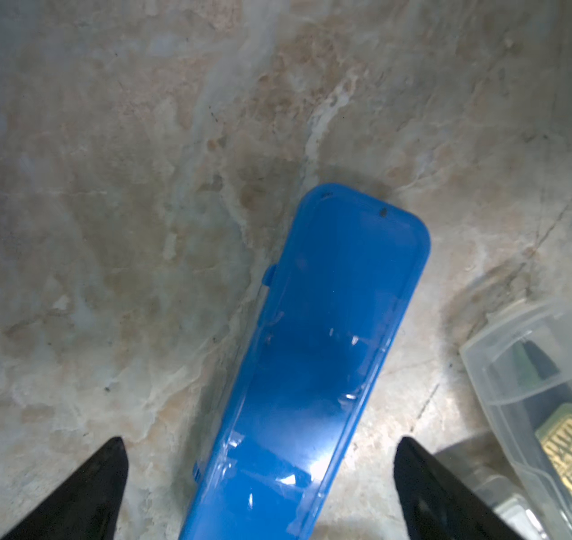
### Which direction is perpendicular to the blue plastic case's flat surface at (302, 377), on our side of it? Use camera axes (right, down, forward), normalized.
[0.05, 0.12, -0.99]

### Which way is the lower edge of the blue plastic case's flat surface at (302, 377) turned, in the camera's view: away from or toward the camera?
Away.

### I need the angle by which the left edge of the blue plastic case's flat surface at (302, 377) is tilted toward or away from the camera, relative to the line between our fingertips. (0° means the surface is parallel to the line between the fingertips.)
Away by 2°.

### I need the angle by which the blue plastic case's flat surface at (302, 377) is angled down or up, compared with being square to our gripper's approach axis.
Up by 19°.

